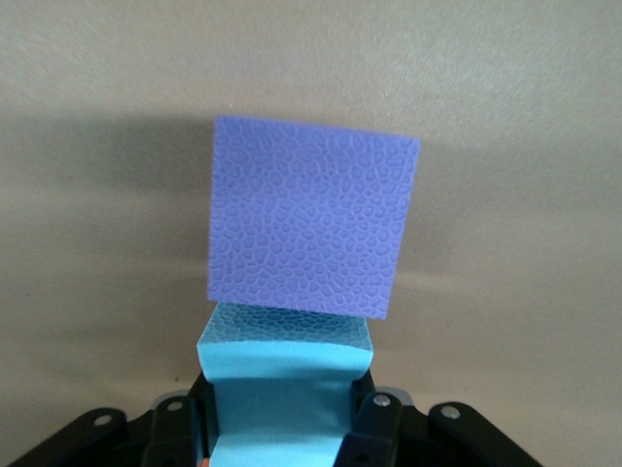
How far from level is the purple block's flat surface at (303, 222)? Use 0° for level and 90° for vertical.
2 deg
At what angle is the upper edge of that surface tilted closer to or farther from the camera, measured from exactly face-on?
14 deg closer to the camera
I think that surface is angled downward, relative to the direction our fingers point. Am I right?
Yes
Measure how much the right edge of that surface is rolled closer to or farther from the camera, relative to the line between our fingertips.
2 deg closer to the camera
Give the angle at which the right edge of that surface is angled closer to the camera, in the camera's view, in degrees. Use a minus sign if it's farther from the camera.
3
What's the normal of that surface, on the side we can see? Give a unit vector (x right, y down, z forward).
[-0.02, 0.27, -0.96]
